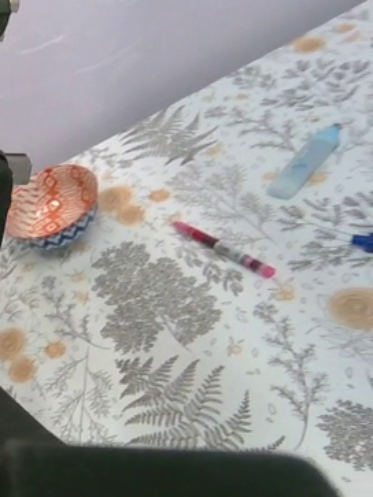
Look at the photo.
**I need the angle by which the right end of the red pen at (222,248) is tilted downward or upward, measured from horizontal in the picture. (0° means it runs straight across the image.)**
28° down

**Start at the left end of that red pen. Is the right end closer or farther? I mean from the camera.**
closer

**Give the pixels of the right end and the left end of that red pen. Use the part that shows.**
(273,275) and (174,222)

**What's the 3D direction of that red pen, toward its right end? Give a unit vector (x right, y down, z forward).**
[0.68, 0.43, -0.60]

